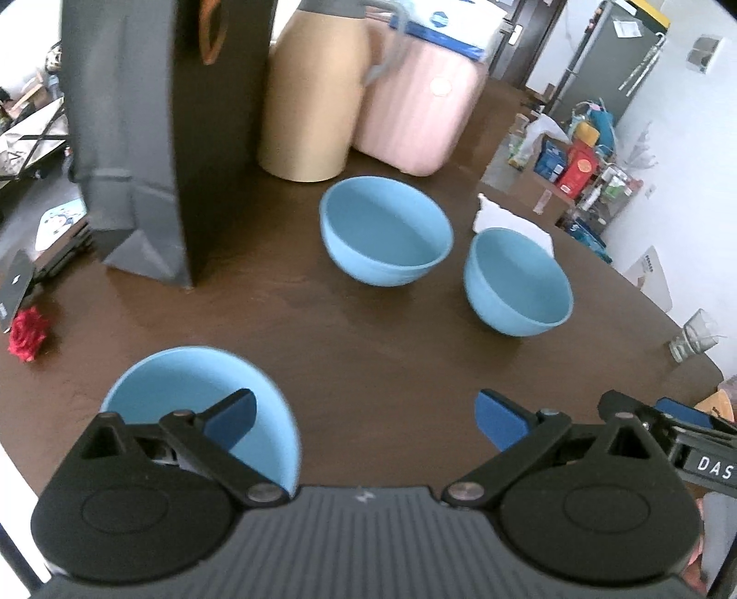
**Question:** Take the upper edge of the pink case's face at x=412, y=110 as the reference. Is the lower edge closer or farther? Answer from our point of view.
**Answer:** farther

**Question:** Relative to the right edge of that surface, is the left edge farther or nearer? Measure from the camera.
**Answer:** farther

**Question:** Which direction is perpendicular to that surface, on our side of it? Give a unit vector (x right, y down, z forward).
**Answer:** (-0.40, 0.67, -0.62)

